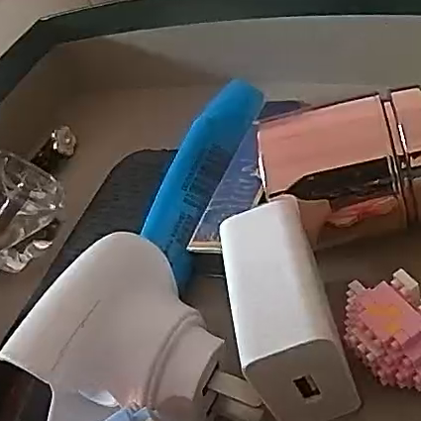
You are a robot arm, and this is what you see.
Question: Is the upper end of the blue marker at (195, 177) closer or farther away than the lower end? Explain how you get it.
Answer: Ends: upper (245, 80); lower (152, 277)
Axis, lower to upper (right, down, forward): (0.33, -0.77, 0.55)
Result: farther away

